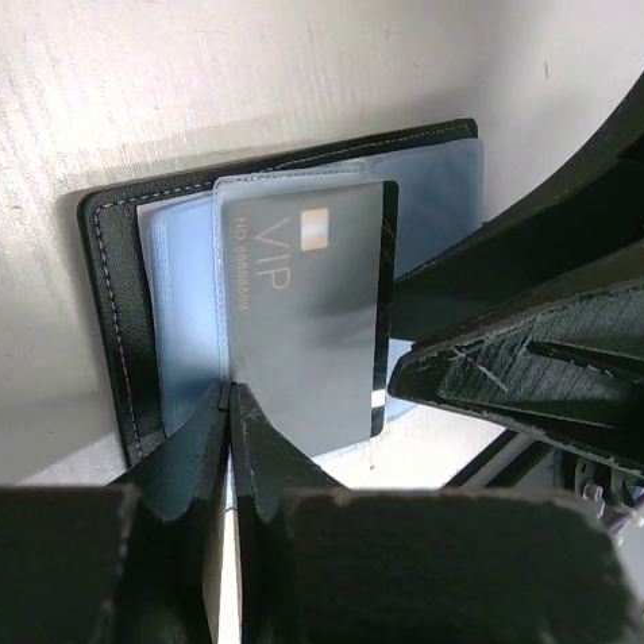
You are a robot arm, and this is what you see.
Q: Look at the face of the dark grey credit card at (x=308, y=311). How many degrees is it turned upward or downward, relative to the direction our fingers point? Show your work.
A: Normal (right, down, forward): (0.58, 0.31, -0.75)
Fingers: (-0.10, -0.76, 0.64)
Result: 29 degrees up
